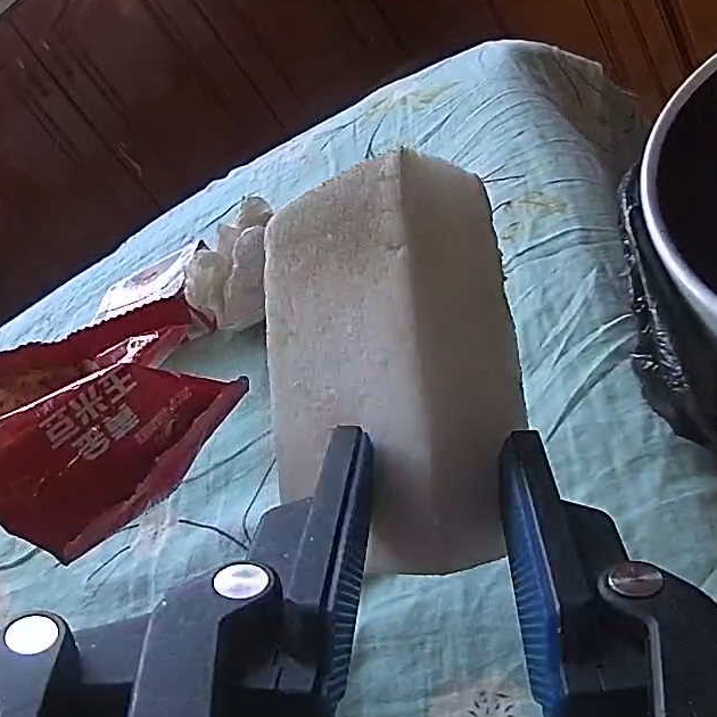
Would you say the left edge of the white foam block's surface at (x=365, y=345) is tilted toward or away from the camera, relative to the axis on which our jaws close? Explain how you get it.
Normal (right, down, forward): x=-0.73, y=-0.05, z=-0.68
Line between the fingertips: x=1.00, y=0.01, z=-0.09
Result: Away.
